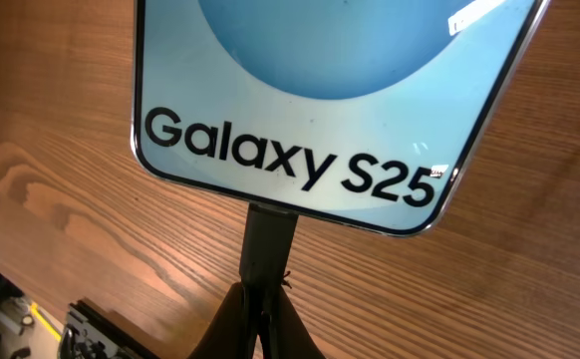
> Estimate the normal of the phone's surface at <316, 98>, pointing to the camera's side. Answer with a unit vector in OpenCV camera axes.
(-0.12, 0.34, -0.93)
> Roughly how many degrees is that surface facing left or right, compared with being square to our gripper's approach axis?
12° left
